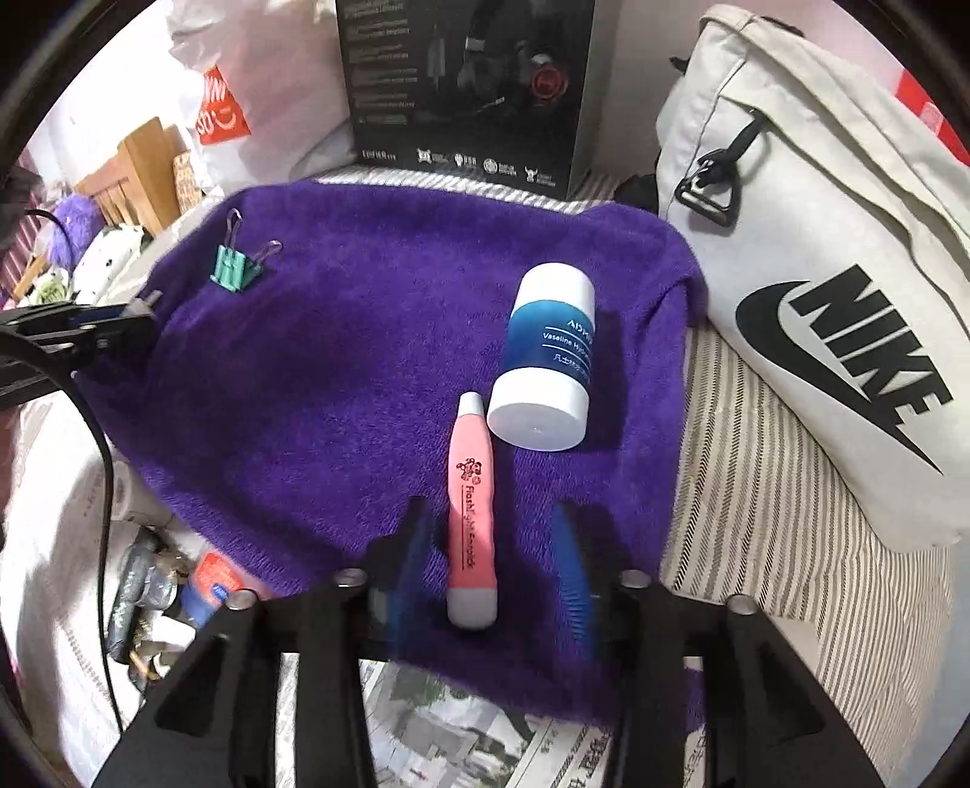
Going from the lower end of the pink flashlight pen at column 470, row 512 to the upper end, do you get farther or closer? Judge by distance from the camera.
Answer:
farther
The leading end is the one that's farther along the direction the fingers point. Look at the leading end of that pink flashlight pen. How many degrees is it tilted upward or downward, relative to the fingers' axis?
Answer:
up by 45 deg
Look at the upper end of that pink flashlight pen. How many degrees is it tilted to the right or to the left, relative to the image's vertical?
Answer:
right by 1 deg
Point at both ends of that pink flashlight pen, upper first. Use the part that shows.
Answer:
column 473, row 393 and column 470, row 630
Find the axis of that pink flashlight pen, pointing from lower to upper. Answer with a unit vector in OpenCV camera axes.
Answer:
[0.00, -0.84, 0.54]
